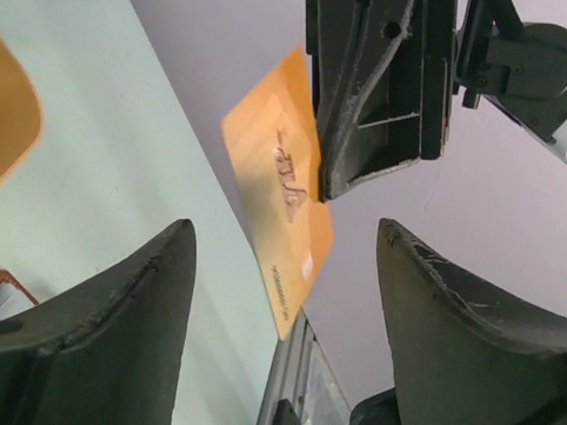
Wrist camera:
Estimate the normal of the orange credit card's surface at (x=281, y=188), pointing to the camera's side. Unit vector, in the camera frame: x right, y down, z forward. x=0.87, y=0.09, z=-0.49
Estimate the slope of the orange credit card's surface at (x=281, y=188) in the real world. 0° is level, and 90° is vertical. 30 deg
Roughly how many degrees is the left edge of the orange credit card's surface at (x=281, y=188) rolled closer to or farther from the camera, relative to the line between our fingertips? 61 deg closer
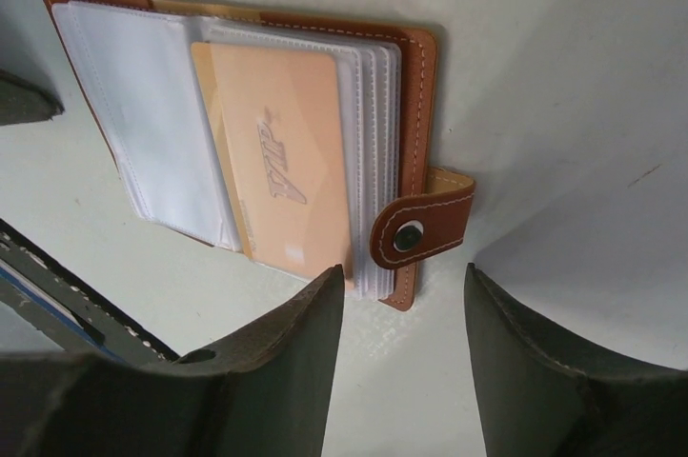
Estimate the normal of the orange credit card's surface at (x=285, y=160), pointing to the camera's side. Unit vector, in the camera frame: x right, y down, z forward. x=-0.50, y=0.50, z=-0.71
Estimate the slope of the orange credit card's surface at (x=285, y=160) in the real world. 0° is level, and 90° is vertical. 1 deg
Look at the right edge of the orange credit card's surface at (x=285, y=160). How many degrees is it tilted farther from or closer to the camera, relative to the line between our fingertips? 23 deg closer
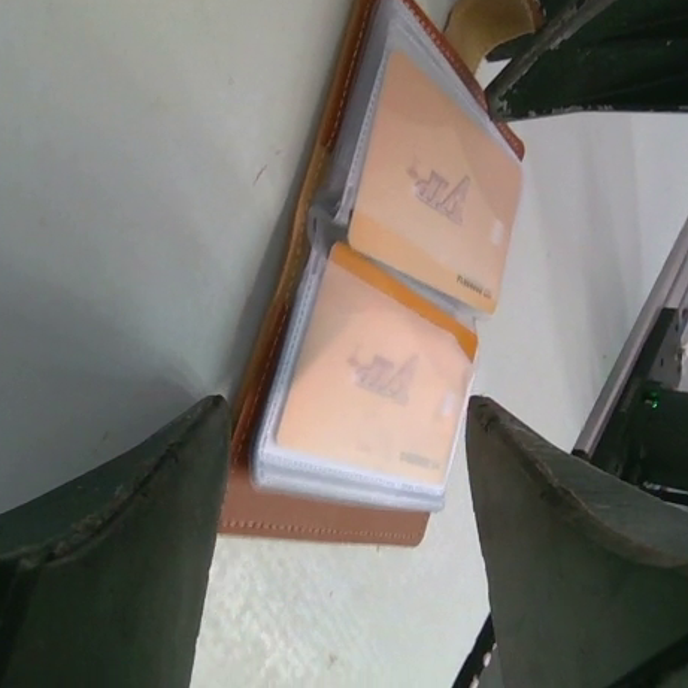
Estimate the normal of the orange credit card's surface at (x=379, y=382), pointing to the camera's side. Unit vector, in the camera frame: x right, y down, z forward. x=0.72, y=0.14, z=-0.68
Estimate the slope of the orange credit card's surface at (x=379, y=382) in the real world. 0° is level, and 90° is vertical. 4 deg
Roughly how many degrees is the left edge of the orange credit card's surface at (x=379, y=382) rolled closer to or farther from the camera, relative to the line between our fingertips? 47 deg closer
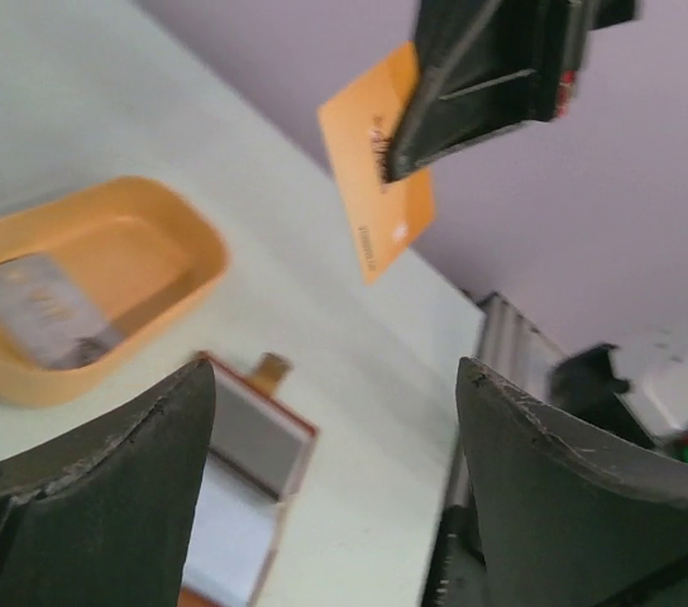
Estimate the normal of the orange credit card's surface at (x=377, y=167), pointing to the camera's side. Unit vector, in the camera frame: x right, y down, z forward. x=0.76, y=0.32, z=-0.57
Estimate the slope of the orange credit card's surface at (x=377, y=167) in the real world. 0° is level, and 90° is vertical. 55 deg
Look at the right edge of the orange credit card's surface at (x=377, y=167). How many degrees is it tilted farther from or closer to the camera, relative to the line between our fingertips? 49 deg farther
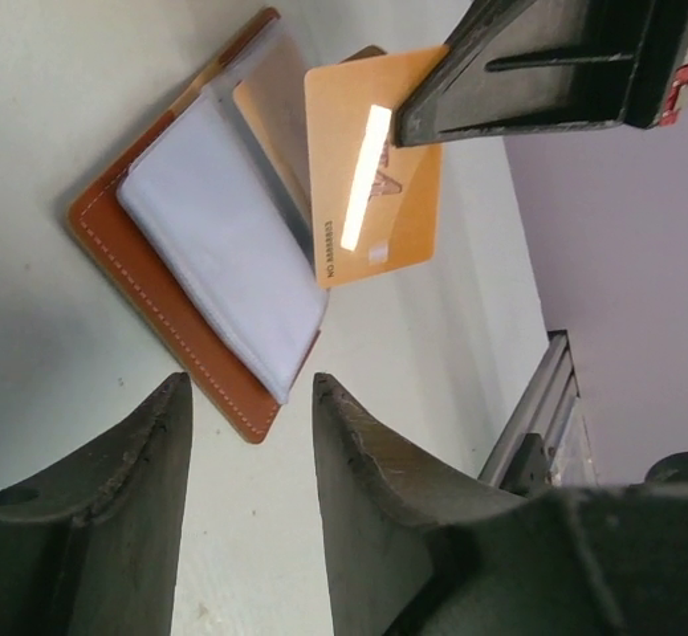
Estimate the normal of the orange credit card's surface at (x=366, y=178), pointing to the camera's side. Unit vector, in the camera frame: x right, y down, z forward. x=0.42, y=0.53, z=-0.74
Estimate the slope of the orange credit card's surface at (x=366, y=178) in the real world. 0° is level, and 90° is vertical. 49 deg
